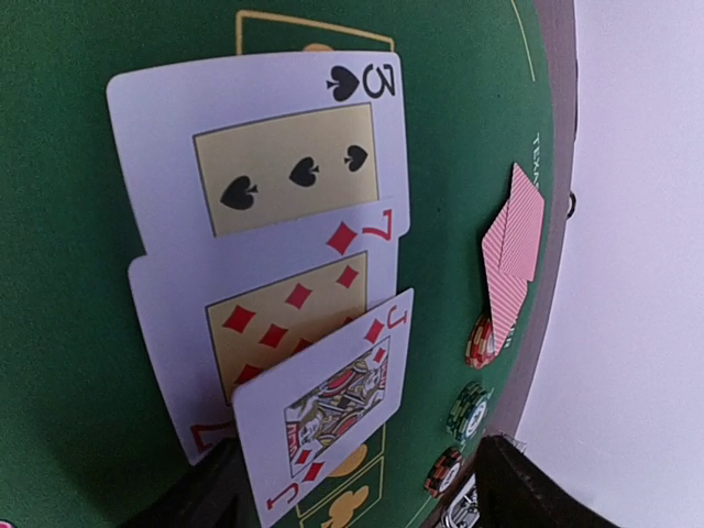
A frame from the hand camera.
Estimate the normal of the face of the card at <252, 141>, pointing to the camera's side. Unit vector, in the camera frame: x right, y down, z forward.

(0.71, 0.25, -0.66)

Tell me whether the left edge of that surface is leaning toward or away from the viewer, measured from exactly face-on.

Toward the viewer

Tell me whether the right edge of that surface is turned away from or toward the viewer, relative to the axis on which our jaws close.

Away from the viewer

